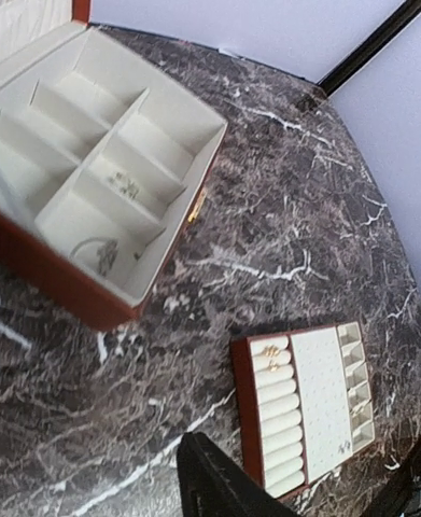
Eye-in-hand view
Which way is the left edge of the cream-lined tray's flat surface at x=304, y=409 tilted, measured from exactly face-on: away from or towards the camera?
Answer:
Towards.
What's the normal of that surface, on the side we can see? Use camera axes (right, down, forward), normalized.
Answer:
x=0.60, y=-0.37, z=-0.71
